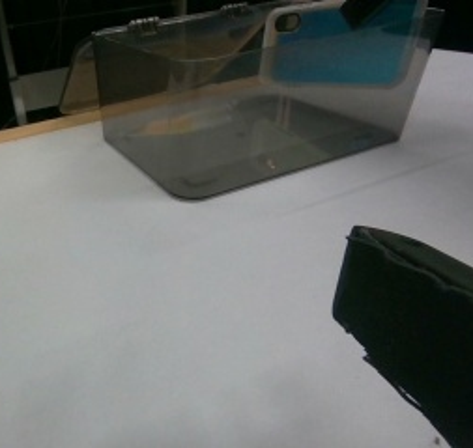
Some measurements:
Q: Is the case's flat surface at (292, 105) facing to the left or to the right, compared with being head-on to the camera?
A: To the right
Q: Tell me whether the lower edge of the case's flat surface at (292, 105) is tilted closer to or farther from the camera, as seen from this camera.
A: Farther from the camera
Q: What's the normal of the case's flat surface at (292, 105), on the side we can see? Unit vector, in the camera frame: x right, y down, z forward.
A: (0.60, 0.49, -0.63)
